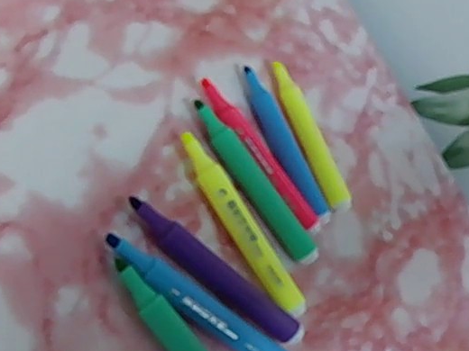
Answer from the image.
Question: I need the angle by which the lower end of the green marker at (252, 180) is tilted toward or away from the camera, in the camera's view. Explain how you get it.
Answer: Ends: lower (311, 261); upper (196, 100)
Axis, upper to lower (right, down, forward): [0.59, 0.81, 0.02]
Result: away by 2 deg

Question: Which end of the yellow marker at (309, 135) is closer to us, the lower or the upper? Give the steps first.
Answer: Ends: upper (275, 62); lower (344, 208)
Axis, lower to upper (right, down, forward): [-0.40, -0.88, 0.23]
Result: lower

